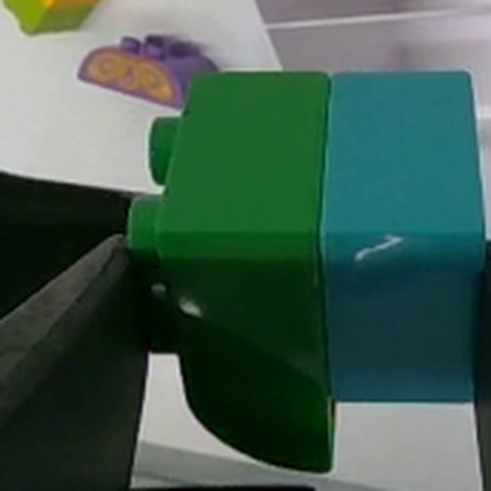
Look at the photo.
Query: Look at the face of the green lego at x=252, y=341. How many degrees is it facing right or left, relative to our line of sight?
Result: Left by 11°
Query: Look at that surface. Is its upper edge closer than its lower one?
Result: Yep
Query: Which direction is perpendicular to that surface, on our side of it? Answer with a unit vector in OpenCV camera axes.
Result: x=-0.14, y=0.66, z=-0.74
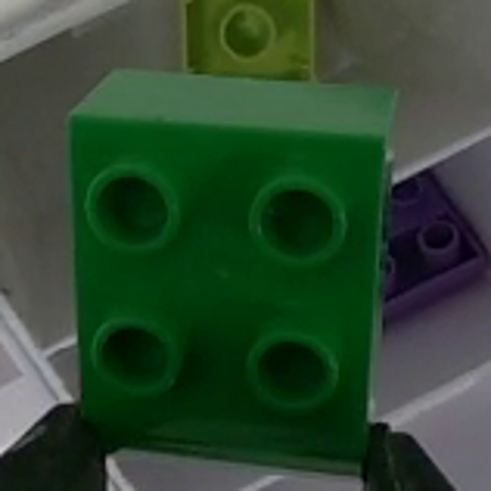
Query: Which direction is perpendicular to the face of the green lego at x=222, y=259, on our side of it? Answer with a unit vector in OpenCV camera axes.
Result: x=-0.19, y=0.37, z=-0.91
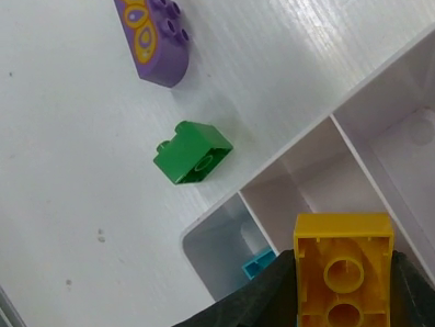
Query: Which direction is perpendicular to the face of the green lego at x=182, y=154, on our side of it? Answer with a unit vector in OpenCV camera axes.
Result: x=-0.38, y=0.02, z=-0.93
